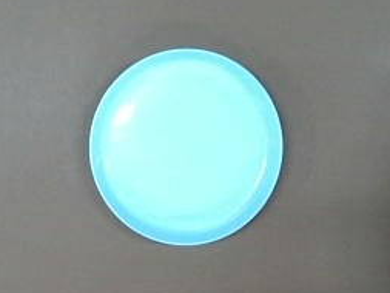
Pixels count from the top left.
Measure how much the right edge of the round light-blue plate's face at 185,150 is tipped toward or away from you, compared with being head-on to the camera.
0°.

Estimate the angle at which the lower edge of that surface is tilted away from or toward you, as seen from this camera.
2° away.

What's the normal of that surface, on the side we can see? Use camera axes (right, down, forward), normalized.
(0.01, 0.02, -1.00)

